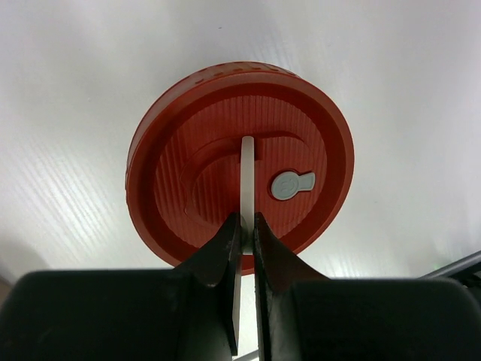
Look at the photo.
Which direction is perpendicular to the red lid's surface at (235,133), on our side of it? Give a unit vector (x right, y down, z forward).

[0.23, 0.42, -0.88]

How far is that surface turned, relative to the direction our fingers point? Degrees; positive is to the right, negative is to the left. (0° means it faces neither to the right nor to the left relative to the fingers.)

16

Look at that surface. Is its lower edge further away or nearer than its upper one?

Further away.

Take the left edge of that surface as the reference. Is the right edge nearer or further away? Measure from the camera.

Further away.

